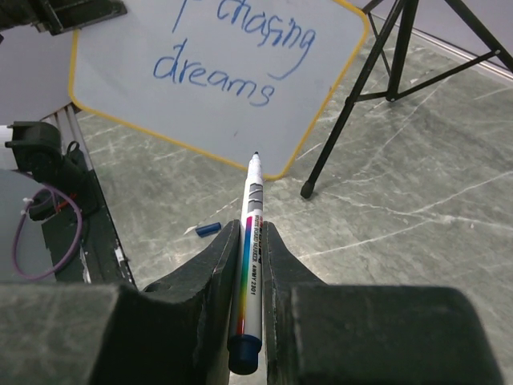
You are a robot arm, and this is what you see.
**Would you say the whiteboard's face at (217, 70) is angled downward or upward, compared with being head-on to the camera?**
Down

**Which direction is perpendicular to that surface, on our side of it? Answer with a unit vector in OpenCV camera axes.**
x=0.02, y=0.52, z=-0.85

